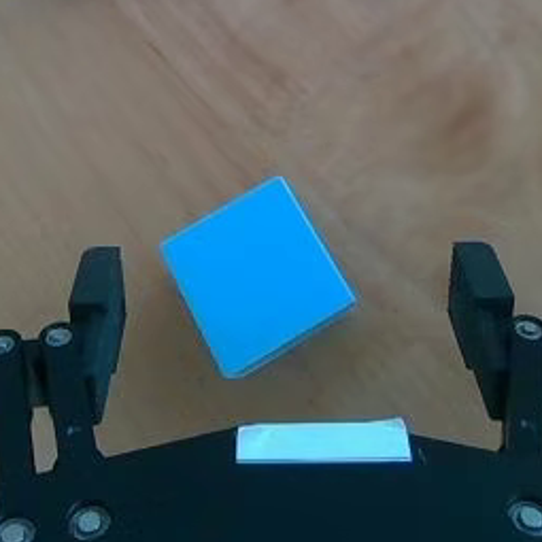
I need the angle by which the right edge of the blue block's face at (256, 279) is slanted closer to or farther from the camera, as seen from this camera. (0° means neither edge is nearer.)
closer by 5 degrees

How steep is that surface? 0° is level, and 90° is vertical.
1 degree

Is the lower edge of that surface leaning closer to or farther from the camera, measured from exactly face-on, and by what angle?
closer by 5 degrees

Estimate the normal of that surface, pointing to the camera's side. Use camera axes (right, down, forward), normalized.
x=-0.06, y=-0.10, z=-0.99

